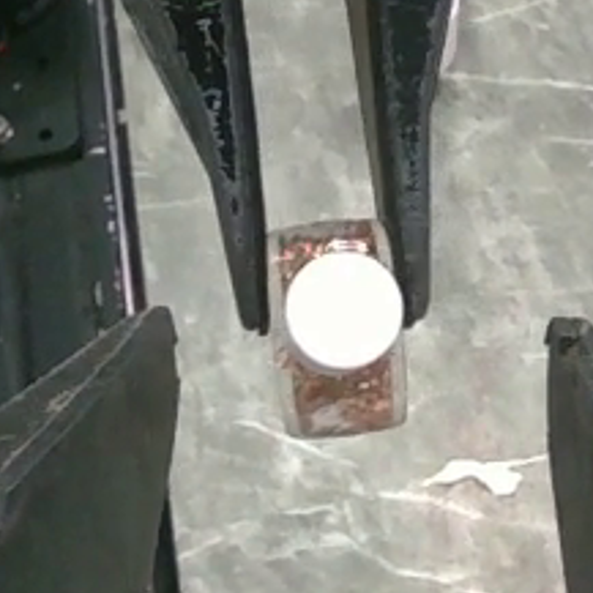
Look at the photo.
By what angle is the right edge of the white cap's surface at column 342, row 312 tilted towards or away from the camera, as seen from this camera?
towards by 2 degrees
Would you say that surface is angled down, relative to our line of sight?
no
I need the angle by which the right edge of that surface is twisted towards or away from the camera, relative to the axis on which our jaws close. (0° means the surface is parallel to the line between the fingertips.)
away by 1 degree
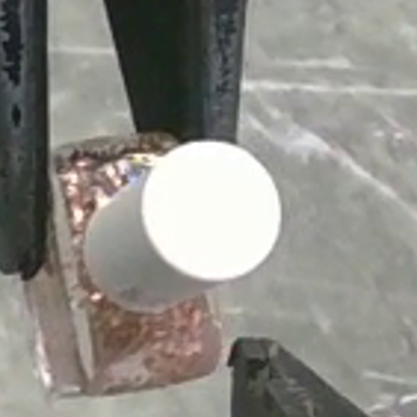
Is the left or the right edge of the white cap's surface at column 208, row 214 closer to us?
left
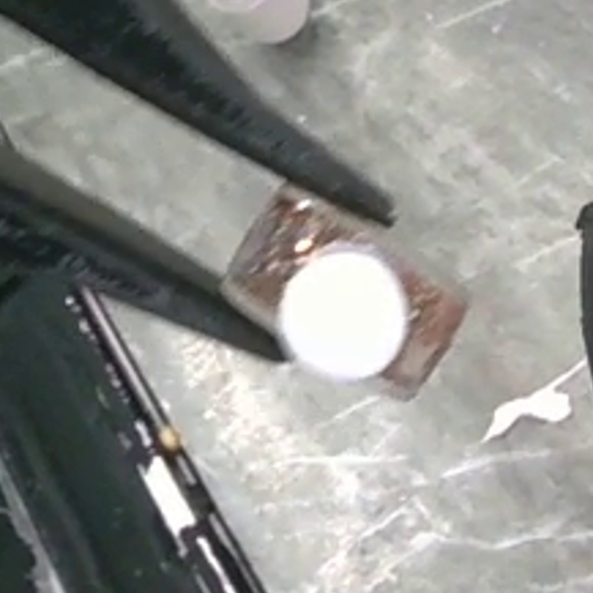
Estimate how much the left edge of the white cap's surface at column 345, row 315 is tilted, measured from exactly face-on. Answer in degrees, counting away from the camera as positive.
8
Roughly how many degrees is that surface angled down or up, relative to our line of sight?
down by 2 degrees
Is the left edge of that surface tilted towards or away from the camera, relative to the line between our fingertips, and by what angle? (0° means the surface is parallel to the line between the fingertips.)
away by 10 degrees
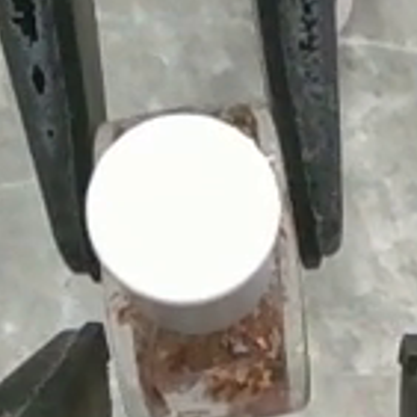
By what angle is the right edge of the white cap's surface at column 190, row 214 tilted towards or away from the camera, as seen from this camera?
towards by 6 degrees
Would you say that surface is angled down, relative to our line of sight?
no
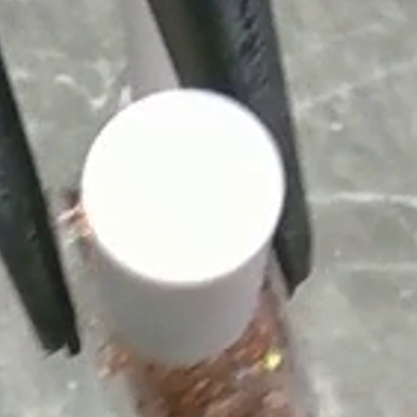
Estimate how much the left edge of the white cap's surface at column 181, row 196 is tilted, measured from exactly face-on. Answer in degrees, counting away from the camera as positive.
1
